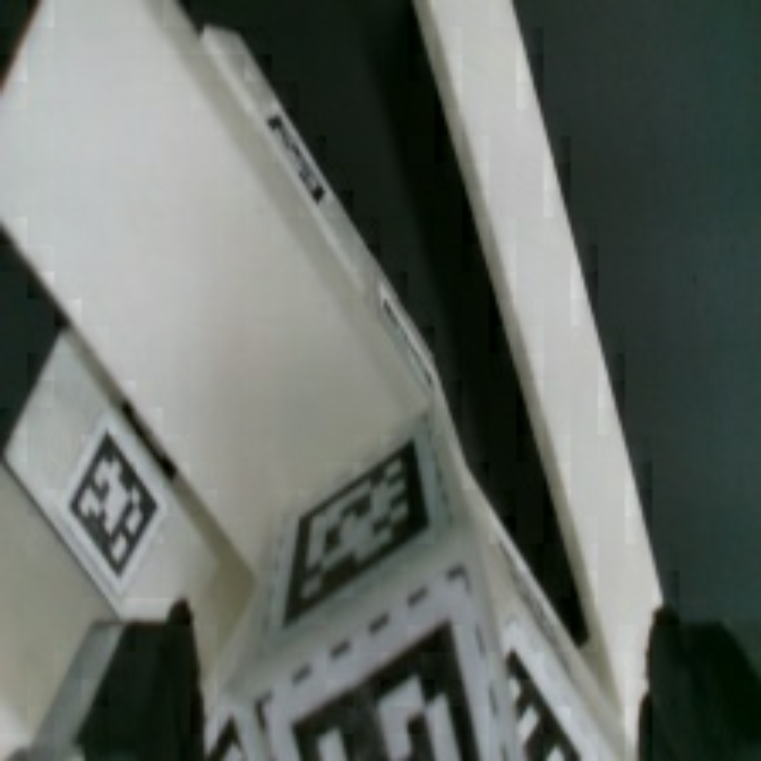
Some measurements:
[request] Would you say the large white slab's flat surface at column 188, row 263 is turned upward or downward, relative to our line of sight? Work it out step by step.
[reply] Normal (right, down, forward): [0.03, 0.27, -0.96]
Result: Down.
